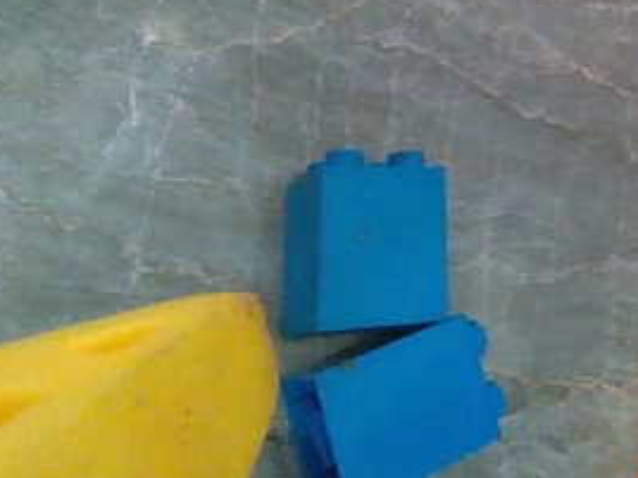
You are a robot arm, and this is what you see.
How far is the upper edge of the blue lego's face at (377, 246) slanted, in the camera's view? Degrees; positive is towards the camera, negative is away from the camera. -7
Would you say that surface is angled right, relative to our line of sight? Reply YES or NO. YES
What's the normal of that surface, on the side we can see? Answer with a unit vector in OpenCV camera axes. (0.26, -0.12, -0.96)
